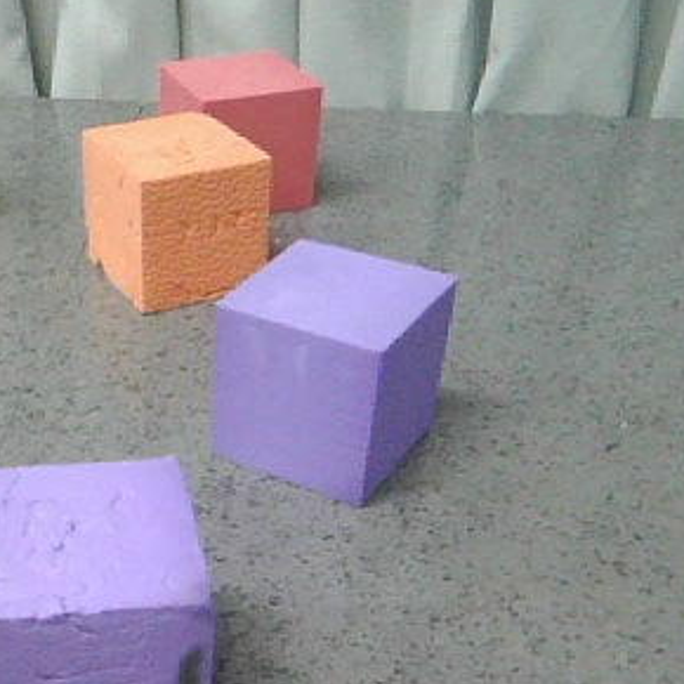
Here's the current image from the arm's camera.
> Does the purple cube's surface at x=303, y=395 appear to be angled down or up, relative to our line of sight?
down
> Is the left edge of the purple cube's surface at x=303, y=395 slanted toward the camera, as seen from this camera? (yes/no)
no
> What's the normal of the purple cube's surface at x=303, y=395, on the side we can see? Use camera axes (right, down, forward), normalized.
x=-0.45, y=0.42, z=-0.79
